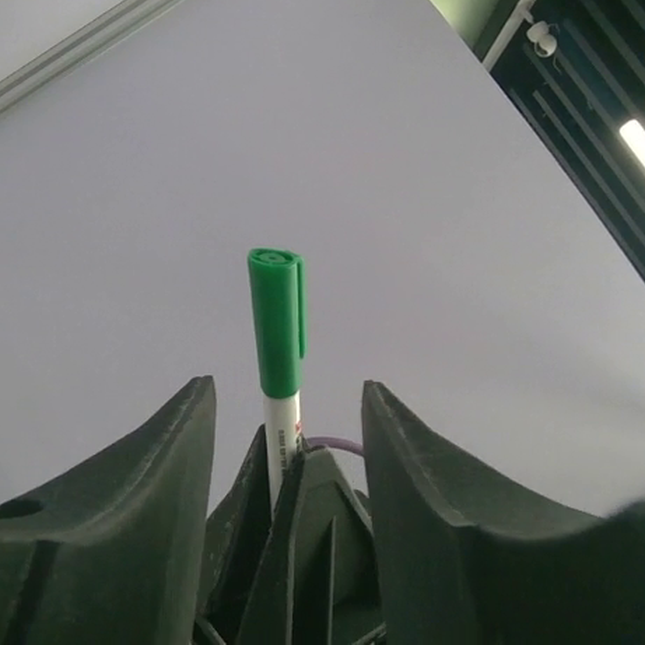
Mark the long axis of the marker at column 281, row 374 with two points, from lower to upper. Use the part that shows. column 282, row 505 and column 280, row 249
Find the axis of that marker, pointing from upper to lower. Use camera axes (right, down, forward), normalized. x=-0.04, y=0.81, z=0.59
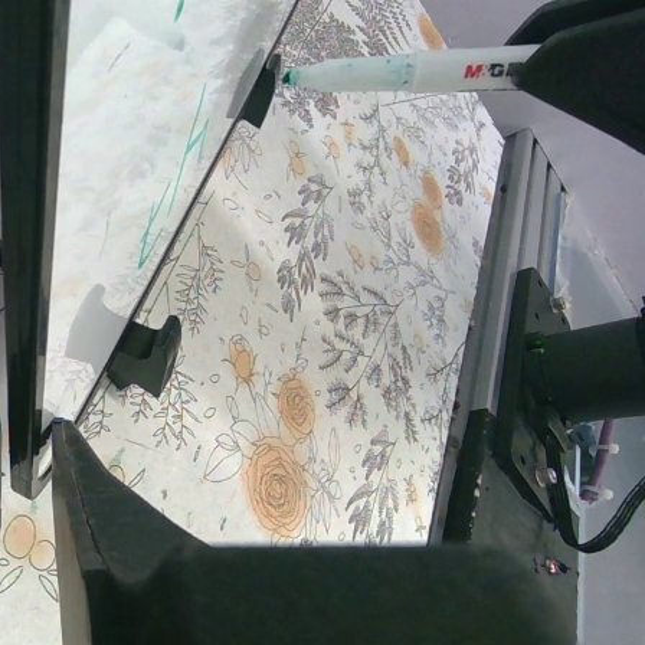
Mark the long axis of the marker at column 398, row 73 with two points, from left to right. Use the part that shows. column 283, row 78 and column 533, row 67
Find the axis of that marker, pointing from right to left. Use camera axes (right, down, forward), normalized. x=-0.99, y=-0.14, z=0.05
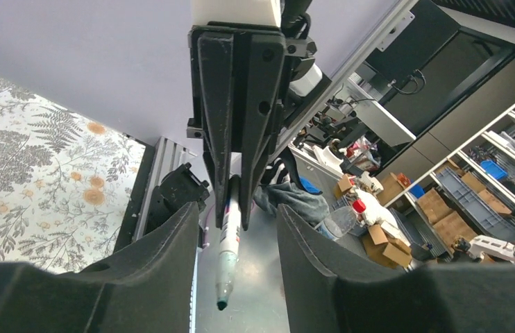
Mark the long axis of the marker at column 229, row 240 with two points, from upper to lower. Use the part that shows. column 236, row 176 and column 222, row 310
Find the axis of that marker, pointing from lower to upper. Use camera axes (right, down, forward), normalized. x=-0.02, y=-0.41, z=0.91
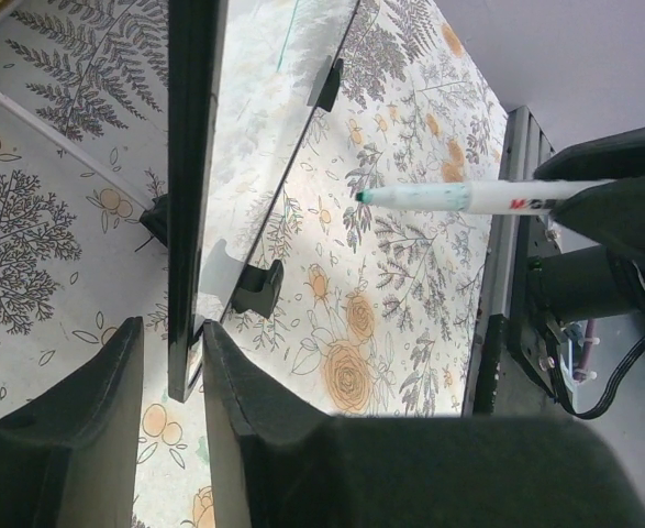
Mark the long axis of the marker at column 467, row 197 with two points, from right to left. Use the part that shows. column 609, row 197 and column 355, row 197
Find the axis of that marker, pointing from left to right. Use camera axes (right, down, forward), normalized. x=1.00, y=0.05, z=-0.07
